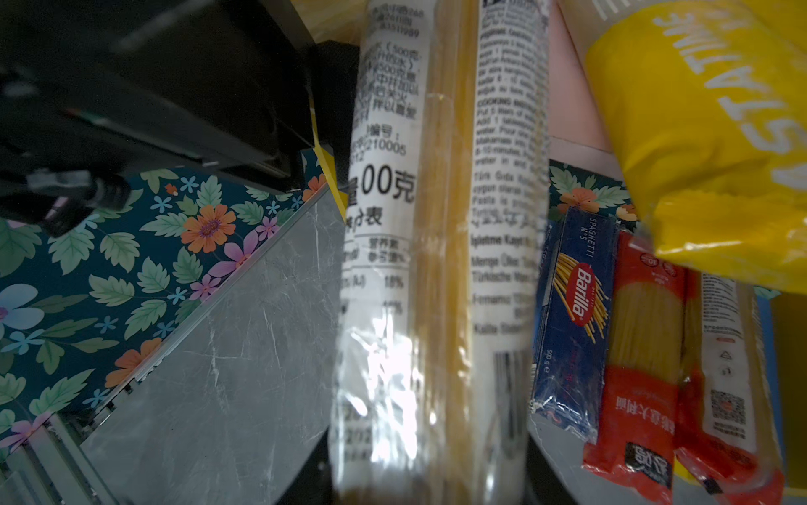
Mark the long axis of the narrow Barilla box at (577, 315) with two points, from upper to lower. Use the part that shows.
(590, 208) and (564, 432)
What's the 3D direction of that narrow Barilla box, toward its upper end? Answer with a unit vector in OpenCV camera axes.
x=0.43, y=-0.76, z=0.49
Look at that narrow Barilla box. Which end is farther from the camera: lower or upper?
The upper end.
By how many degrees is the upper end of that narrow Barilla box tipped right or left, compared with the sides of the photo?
7° right.
